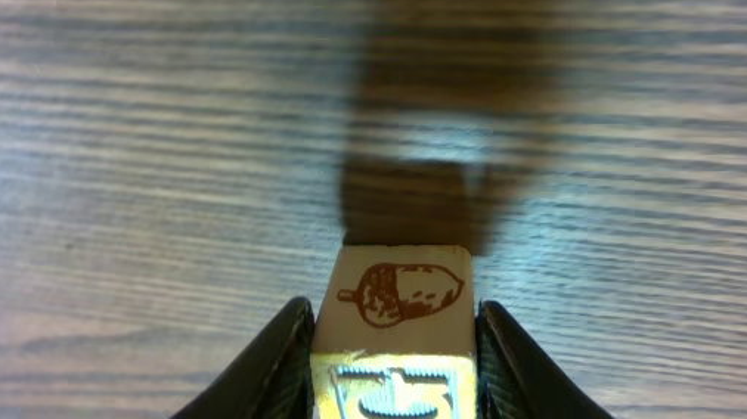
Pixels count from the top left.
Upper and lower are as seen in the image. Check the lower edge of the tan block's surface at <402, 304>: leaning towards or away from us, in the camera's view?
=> towards us
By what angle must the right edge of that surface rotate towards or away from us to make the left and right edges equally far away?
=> turn it away from us by 4 deg
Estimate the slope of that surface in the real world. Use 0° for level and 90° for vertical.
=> 85 deg
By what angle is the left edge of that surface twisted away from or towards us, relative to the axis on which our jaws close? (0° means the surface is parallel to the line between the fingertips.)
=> away from us by 3 deg
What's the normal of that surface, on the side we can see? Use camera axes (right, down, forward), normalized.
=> (-0.07, -0.85, -0.52)
